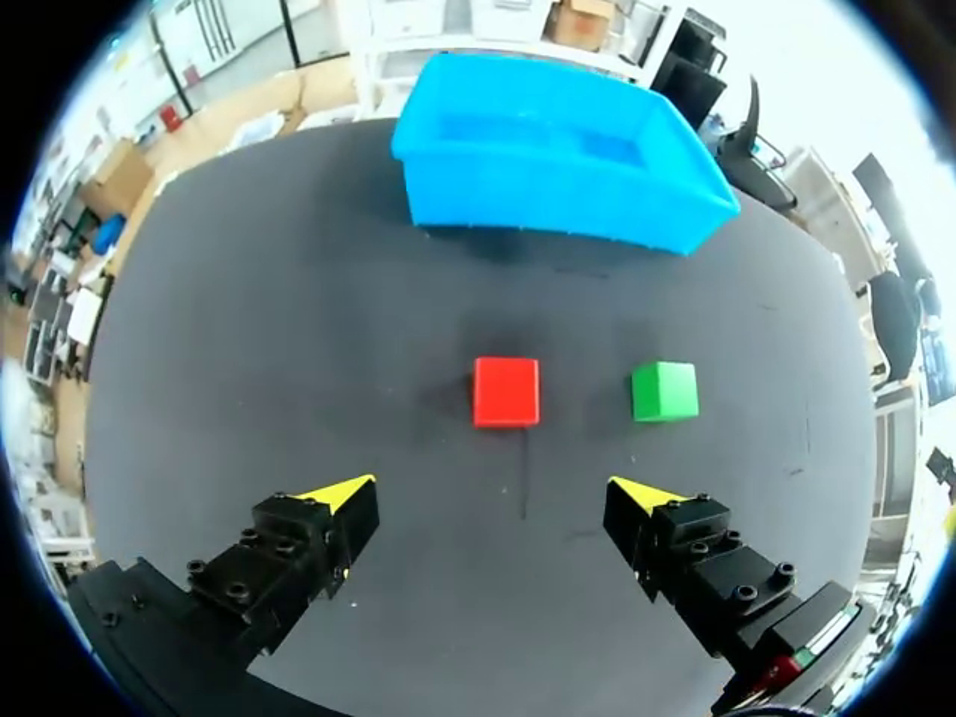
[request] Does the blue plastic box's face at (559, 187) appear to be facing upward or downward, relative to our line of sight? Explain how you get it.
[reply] Normal (right, down, forward): x=-0.01, y=0.97, z=-0.24
Result: downward
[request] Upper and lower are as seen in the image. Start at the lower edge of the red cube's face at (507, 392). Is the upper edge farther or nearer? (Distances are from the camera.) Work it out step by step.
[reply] Normal (right, down, forward): x=0.04, y=-0.26, z=-0.96
Result: farther
